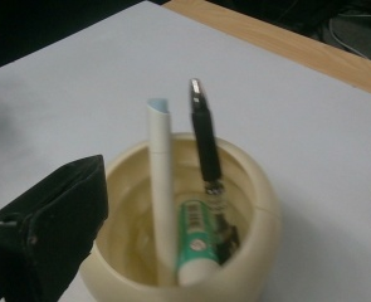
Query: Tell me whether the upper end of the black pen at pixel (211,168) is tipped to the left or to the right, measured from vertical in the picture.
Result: To the left
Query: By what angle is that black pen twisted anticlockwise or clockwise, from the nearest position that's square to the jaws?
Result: 11 degrees anticlockwise
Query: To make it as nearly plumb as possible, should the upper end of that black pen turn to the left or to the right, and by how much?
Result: Turn it 7 degrees to the right
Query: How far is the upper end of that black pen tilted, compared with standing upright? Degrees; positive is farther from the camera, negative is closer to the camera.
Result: 36
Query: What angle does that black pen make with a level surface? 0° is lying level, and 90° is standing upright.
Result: 53 degrees
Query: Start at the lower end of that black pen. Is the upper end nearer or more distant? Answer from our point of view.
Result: Nearer
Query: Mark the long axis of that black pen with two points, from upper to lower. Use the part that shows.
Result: (193,78) and (230,261)
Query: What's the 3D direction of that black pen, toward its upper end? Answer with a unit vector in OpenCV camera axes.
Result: x=-0.21, y=-0.95, z=-0.24
